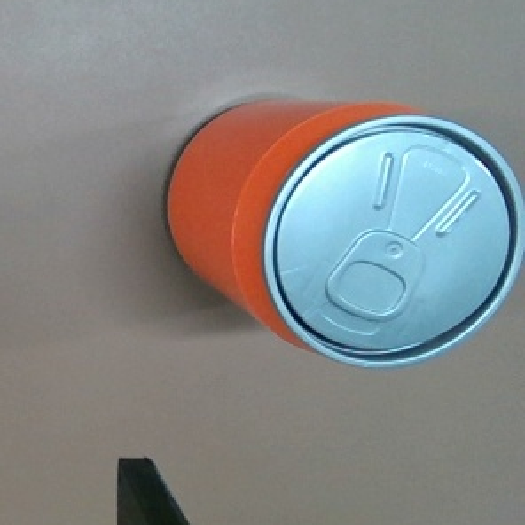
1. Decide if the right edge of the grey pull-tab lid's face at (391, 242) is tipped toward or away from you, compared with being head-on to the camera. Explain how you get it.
Normal (right, down, forward): x=0.36, y=0.24, z=-0.90
Result: Away from me.
